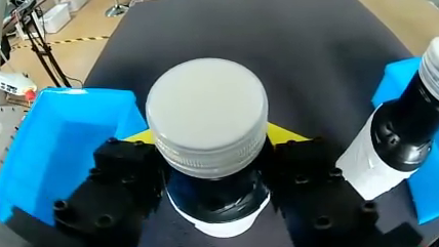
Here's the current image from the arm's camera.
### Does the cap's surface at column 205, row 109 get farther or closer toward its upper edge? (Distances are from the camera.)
Farther.

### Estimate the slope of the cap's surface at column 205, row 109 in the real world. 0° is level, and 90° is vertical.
10°.

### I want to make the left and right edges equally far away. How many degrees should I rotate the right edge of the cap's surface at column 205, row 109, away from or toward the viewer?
Turn it 5° away from the viewer.

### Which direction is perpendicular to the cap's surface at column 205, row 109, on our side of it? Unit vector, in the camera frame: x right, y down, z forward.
x=-0.03, y=-0.40, z=-0.92

